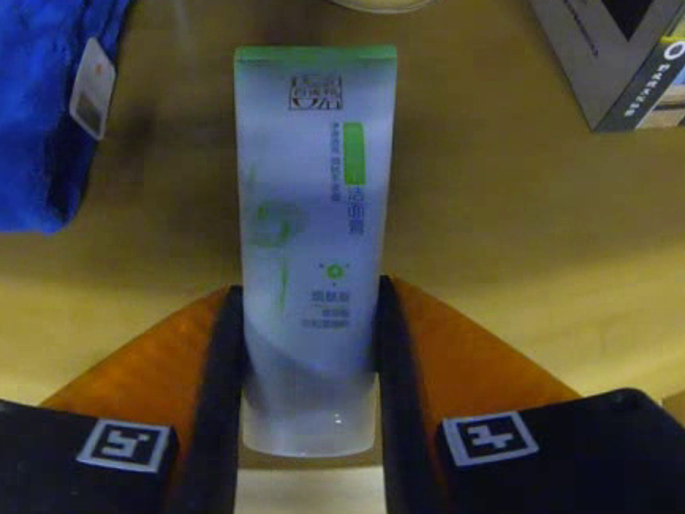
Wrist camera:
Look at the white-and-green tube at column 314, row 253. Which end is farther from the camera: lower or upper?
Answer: the lower end
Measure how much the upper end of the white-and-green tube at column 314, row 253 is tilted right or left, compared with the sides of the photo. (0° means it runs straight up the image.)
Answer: 2 deg right
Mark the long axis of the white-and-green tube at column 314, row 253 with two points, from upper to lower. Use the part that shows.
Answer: column 322, row 45 and column 305, row 458
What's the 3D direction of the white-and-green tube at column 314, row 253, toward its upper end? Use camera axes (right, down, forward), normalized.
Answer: x=0.04, y=-0.96, z=-0.26
